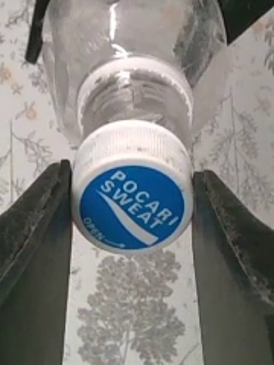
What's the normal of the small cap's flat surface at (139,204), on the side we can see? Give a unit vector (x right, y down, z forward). (0.06, 0.52, -0.85)
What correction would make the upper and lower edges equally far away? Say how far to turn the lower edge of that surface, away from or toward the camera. Turn it 33° toward the camera
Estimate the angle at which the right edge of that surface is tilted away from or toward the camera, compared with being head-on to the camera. 4° away
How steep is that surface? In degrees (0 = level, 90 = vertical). 48°
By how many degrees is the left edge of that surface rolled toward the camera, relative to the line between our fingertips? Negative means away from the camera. 4
